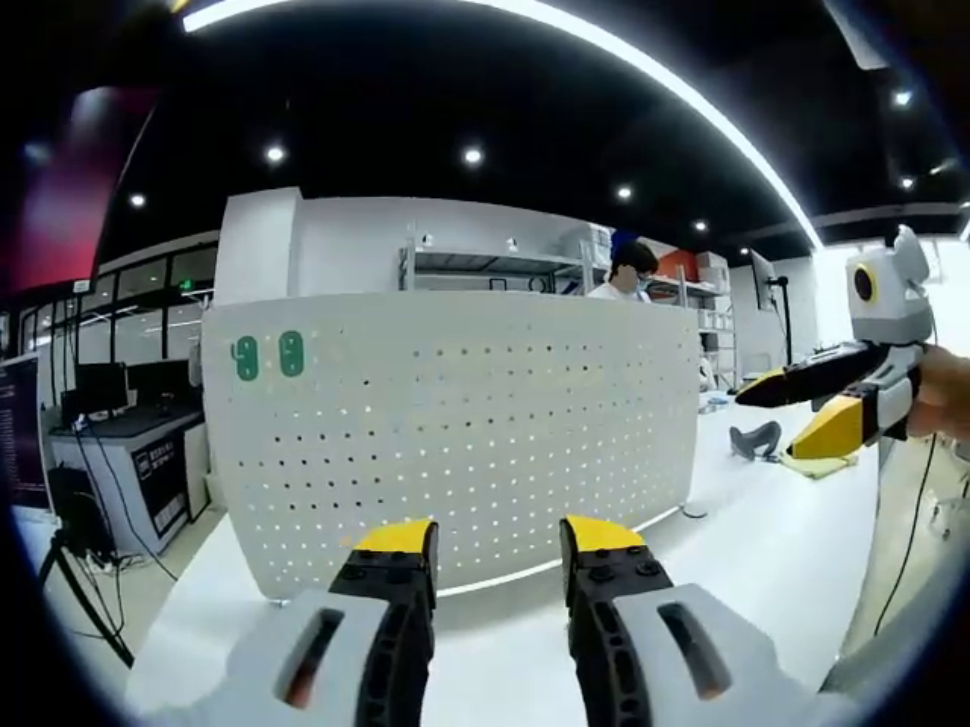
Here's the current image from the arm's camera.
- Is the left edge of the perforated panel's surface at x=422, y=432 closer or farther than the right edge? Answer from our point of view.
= Closer
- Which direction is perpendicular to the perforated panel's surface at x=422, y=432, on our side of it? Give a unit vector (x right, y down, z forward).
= (0.33, 0.02, -0.94)
